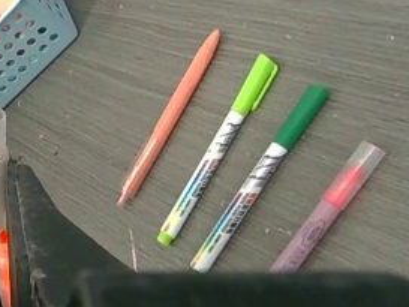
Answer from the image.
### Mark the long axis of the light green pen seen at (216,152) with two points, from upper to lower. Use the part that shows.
(272,58) and (161,243)

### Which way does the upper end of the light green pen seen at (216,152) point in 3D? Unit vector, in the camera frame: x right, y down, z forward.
[0.50, -0.87, -0.01]

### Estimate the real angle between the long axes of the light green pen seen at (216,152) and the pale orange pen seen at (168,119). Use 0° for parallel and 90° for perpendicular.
1 degree.

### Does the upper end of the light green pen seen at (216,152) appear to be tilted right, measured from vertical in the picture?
Yes.

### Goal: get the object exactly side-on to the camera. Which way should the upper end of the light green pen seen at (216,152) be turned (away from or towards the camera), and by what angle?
0 degrees.

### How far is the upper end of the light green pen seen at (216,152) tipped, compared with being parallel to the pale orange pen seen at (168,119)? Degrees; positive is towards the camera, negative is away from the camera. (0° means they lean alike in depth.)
0

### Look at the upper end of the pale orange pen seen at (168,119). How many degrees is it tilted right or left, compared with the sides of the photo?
Right by 29 degrees.

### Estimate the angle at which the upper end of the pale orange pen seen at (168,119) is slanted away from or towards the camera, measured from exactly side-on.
Away from the camera by 1 degree.

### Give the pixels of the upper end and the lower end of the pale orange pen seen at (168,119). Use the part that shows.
(218,30) and (120,205)

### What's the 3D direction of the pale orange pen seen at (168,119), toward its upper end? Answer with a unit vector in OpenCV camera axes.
[0.48, -0.88, -0.01]

